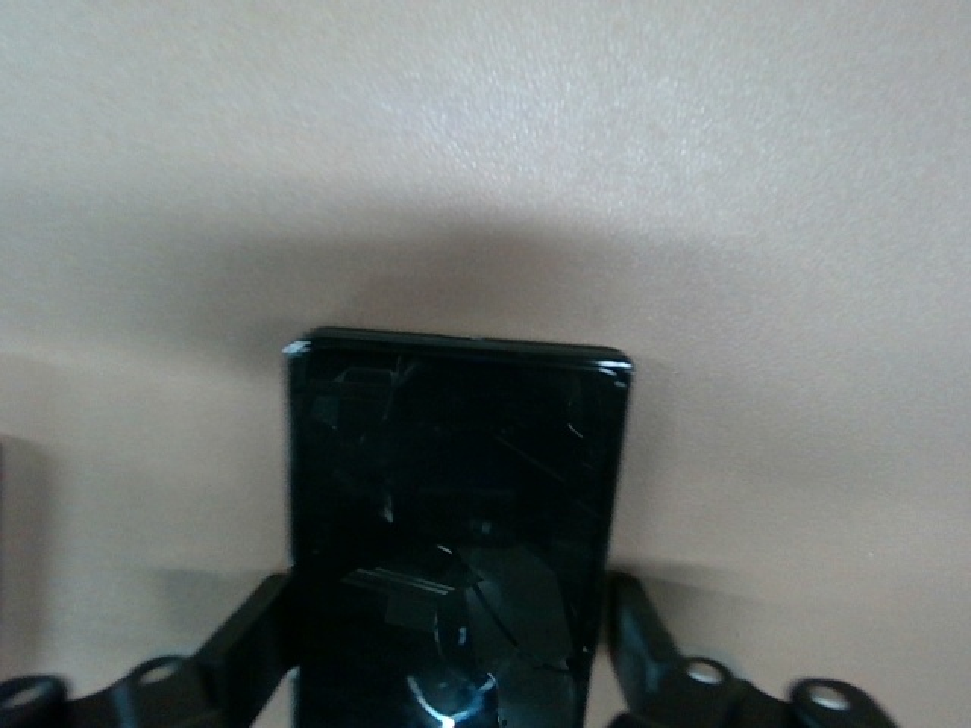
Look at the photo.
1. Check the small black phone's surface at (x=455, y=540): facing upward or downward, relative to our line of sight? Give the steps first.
Normal (right, down, forward): [-0.05, 0.21, -0.98]
Result: down
